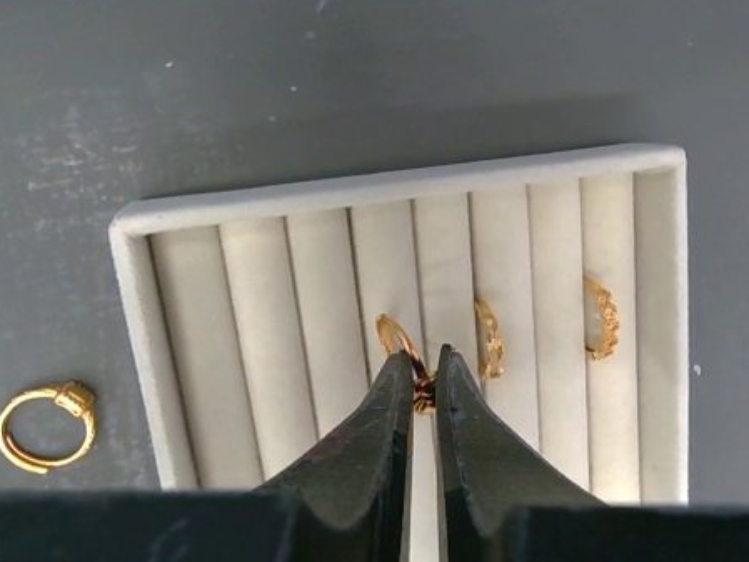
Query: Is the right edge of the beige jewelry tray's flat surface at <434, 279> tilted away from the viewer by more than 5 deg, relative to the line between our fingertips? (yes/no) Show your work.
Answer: Normal (right, down, forward): x=0.17, y=0.21, z=-0.96
Line between the fingertips: x=1.00, y=0.01, z=-0.09
Result: Yes.
